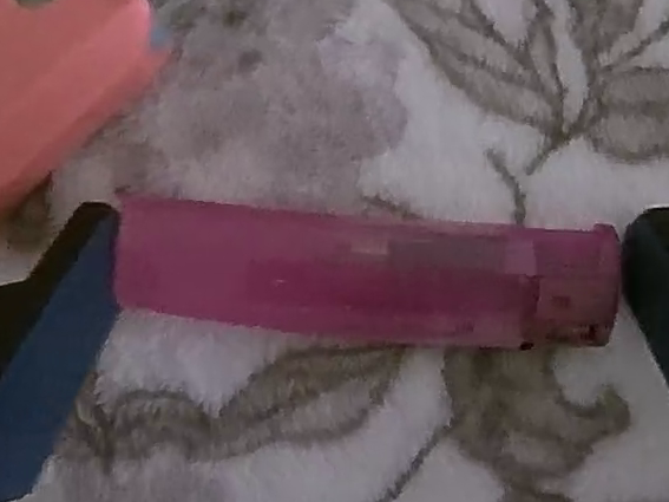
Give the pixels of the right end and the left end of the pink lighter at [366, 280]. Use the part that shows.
[620, 295] and [114, 243]
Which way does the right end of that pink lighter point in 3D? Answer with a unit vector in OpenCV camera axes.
x=0.99, y=0.11, z=-0.08
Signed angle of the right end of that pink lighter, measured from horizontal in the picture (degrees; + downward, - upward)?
6
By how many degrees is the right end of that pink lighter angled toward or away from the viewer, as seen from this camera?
2 deg toward
